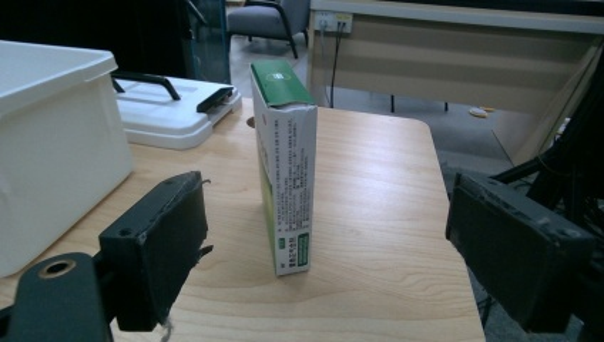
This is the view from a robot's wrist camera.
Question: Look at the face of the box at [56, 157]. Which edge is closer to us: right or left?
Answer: The left edge.

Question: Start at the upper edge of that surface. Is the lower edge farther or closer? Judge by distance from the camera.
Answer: Farther.

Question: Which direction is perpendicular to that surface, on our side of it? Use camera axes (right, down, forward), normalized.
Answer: [0.98, 0.20, -0.08]

